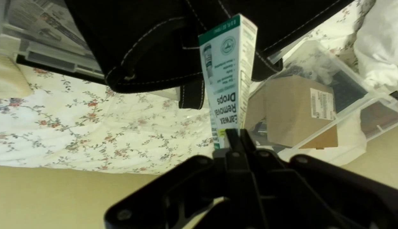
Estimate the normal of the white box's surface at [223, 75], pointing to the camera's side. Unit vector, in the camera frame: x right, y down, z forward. [-0.72, 0.06, -0.70]
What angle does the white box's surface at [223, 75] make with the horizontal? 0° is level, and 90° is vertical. 77°
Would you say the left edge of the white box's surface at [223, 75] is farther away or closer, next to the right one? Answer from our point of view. Farther away
